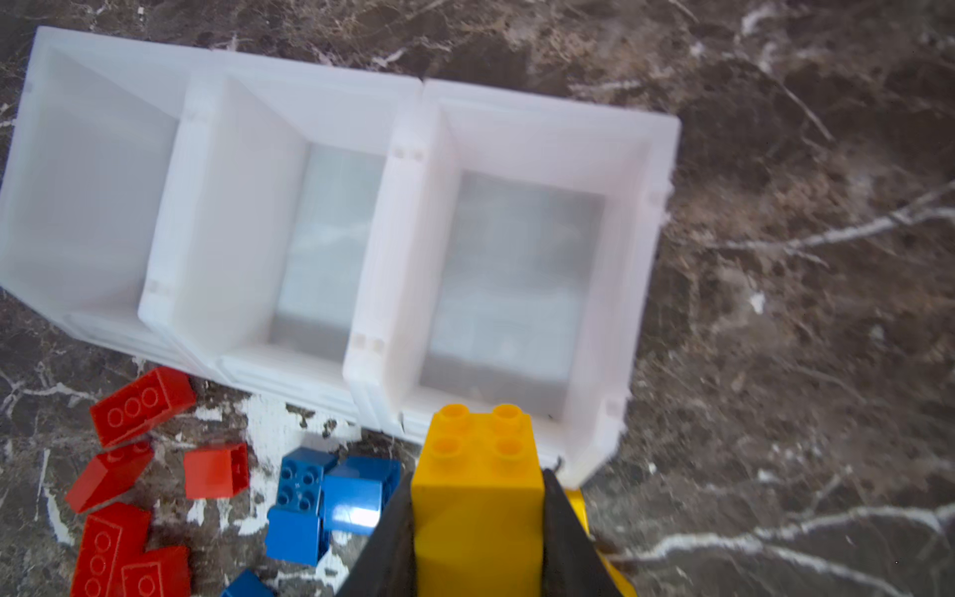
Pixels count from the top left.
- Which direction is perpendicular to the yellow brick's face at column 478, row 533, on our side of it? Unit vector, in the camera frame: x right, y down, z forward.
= x=0.02, y=0.03, z=-1.00
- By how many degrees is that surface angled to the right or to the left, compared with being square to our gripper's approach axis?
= 0°.
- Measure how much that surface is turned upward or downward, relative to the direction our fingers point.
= Up by 25°.
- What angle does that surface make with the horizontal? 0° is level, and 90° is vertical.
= 9°.
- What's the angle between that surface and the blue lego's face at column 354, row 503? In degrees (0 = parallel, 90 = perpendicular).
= 9°.
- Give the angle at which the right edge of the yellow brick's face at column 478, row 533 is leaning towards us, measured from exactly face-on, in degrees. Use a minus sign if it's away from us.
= -2
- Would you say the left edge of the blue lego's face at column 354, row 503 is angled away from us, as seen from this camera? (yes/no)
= Yes.
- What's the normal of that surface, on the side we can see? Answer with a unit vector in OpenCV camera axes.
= x=-0.12, y=-0.05, z=-0.99
